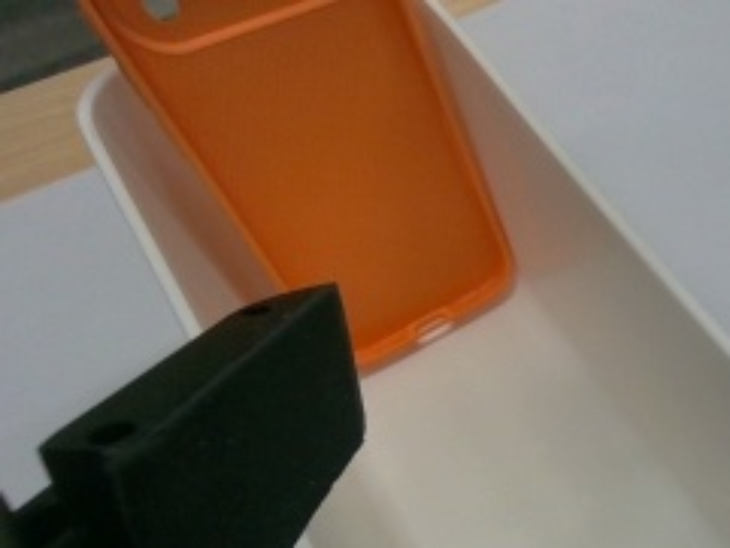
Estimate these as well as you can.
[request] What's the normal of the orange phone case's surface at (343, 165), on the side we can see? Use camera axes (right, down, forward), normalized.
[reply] x=0.17, y=0.37, z=-0.91
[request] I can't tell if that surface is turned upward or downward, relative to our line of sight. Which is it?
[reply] Downward
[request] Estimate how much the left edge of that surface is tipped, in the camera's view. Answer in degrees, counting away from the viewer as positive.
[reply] -8
